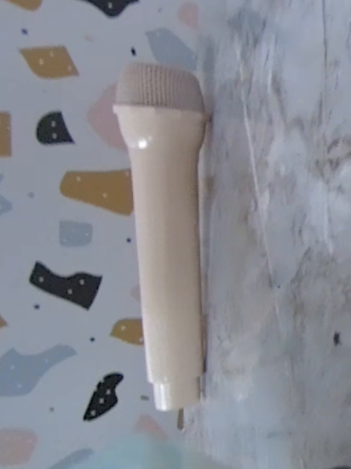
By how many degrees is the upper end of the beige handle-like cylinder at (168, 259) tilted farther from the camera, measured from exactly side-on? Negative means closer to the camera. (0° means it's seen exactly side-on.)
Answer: -7
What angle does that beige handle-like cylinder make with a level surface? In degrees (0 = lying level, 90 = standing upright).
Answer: 4°
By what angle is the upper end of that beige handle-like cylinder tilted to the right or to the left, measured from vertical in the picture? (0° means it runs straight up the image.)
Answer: 4° left
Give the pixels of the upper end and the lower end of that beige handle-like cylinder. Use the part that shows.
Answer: (159, 106) and (178, 408)
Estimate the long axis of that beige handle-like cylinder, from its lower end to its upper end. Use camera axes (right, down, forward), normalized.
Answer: x=-0.03, y=-1.00, z=-0.08
